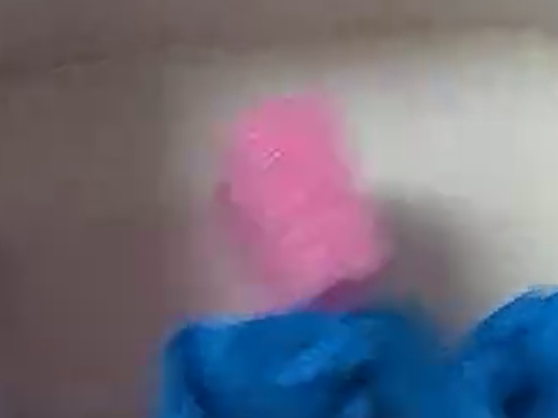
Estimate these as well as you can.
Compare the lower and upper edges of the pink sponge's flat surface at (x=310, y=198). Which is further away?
the upper edge

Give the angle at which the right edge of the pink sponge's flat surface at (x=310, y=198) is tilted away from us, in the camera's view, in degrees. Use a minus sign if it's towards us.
11

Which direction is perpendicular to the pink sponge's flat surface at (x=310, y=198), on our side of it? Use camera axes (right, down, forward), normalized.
(0.15, -0.30, -0.94)

